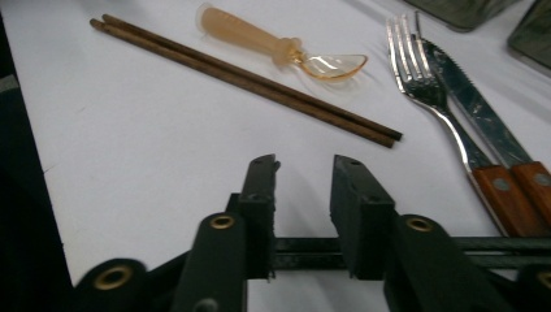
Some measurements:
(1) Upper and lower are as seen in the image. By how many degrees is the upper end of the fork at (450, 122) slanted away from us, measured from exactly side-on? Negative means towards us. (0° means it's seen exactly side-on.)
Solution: 35
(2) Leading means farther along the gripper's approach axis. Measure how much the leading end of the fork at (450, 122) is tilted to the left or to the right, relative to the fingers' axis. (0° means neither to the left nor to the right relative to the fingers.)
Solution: Left by 9°.
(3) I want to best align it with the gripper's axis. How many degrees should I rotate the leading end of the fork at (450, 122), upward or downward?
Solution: Turn it down by 36°.
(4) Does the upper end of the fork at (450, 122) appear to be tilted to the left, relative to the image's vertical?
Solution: Yes.
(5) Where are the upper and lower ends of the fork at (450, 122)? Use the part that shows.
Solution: (383, 23) and (529, 239)
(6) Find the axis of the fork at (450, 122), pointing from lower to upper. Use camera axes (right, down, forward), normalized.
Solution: (-0.13, -0.80, 0.58)
